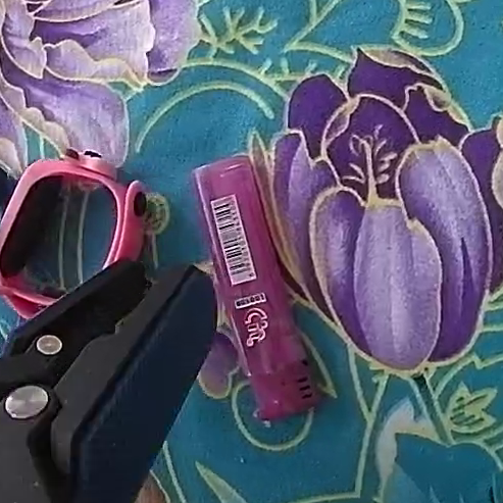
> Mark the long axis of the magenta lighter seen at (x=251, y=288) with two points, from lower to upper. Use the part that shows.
(x=294, y=414) and (x=216, y=159)
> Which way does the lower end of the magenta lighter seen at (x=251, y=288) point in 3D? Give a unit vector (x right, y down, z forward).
x=0.26, y=0.95, z=-0.14
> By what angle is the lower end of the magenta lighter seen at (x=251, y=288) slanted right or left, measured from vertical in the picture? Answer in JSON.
{"direction": "right", "degrees": 17}
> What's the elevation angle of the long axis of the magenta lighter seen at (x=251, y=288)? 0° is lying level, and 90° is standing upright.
2°
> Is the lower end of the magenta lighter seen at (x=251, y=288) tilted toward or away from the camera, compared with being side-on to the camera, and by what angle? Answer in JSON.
{"direction": "toward", "degrees": 5}
